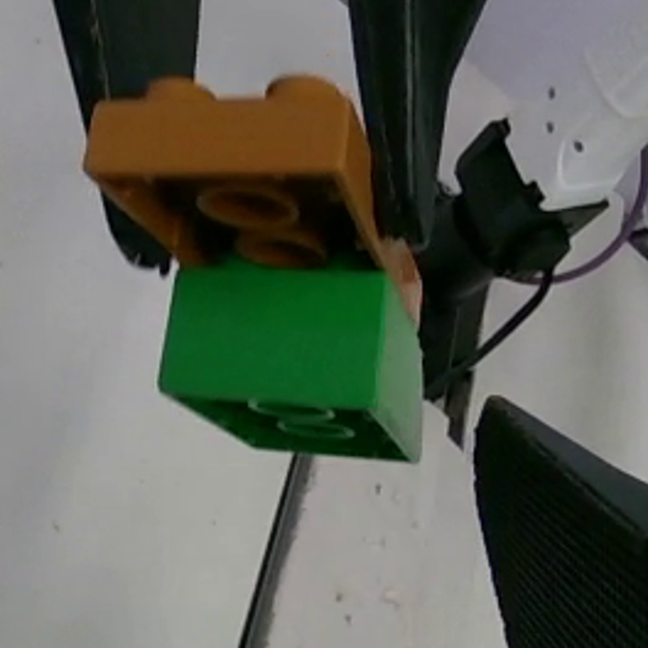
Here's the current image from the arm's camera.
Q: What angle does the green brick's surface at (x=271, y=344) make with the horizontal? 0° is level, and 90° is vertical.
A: 57°
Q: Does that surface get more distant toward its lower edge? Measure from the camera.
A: No
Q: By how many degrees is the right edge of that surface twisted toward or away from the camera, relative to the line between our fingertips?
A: 19° toward the camera
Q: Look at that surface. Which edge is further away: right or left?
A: The left edge
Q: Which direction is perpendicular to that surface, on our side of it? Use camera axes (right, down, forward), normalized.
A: [-0.26, -0.25, -0.93]
